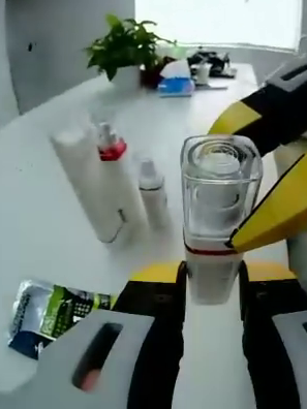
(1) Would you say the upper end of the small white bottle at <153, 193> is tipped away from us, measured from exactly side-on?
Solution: no
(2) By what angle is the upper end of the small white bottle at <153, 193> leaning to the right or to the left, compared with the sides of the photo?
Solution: left by 12 degrees
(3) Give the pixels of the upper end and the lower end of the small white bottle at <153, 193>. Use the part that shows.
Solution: <146, 158> and <161, 228>
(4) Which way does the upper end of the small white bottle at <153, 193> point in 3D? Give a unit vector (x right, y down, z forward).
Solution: x=-0.17, y=-0.76, z=-0.63
